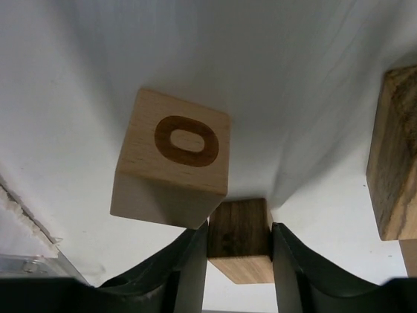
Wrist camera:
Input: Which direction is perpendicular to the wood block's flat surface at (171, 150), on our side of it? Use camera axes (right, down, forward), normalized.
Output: x=0.30, y=-0.49, z=-0.82
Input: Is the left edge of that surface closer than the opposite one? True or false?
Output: true
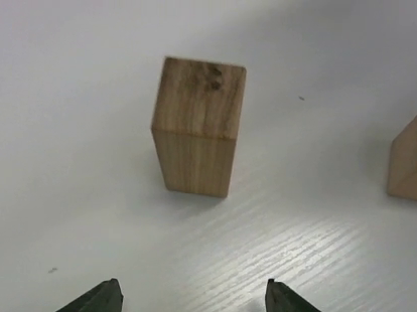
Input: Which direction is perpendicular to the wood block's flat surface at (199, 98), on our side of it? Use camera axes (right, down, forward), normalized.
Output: x=0.02, y=-0.42, z=-0.91
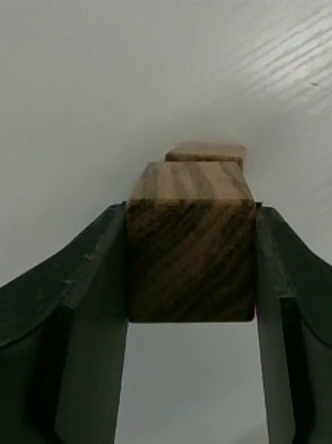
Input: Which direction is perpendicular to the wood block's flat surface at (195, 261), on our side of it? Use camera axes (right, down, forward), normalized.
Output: x=-0.08, y=0.19, z=-0.98
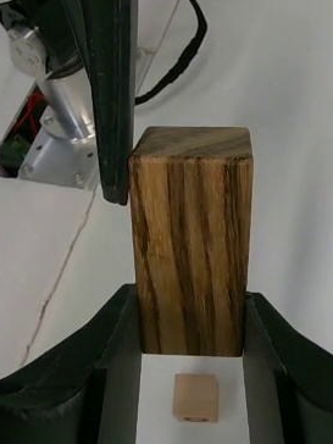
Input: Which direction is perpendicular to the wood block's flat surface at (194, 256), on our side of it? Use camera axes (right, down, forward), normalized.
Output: x=-0.09, y=0.43, z=-0.90
